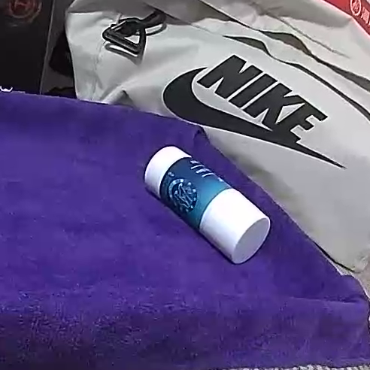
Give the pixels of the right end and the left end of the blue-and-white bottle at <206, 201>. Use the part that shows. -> <258, 250> and <151, 157>
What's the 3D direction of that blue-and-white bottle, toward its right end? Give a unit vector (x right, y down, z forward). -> x=0.70, y=0.55, z=-0.46
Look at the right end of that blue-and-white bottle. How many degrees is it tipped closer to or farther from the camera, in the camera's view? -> 25 deg closer
